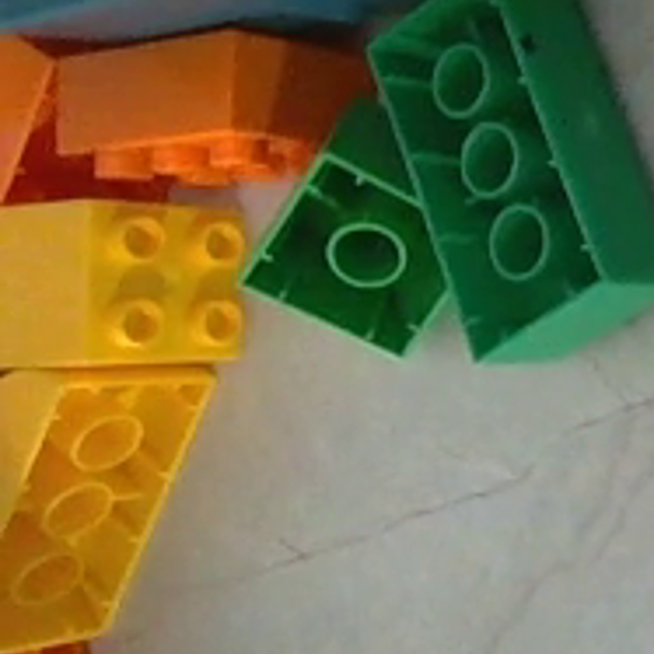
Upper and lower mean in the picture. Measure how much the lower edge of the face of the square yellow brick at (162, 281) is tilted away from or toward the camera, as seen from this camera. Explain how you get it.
Normal (right, down, forward): [0.57, 0.08, -0.82]
Result: Away from the camera by 4°
